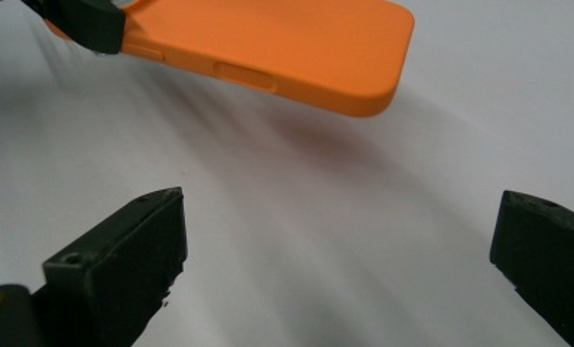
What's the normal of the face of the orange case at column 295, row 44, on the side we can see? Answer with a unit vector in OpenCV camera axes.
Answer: x=0.03, y=-0.58, z=-0.81
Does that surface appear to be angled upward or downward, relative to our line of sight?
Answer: Up.
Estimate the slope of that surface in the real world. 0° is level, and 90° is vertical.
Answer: 9°.
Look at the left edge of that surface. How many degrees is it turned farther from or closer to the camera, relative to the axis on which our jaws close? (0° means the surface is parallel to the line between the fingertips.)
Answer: 4° closer.
